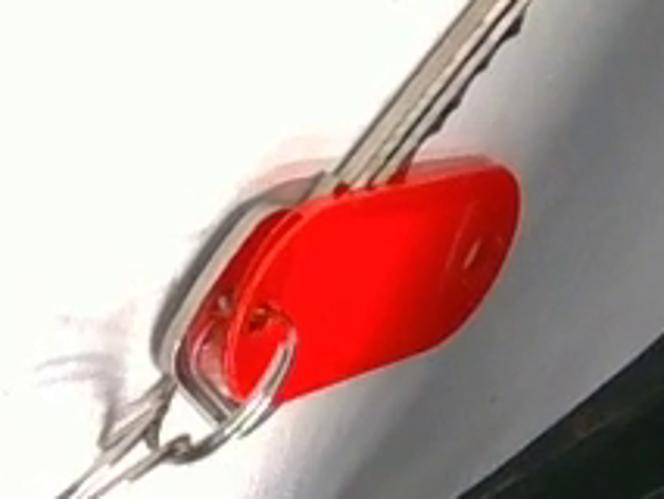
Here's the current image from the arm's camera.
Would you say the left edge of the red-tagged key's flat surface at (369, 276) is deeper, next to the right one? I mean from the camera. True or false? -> False
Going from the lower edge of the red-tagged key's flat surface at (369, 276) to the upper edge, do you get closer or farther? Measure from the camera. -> Closer
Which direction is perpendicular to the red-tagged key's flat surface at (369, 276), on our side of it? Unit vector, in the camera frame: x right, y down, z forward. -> [0.74, 0.41, -0.53]
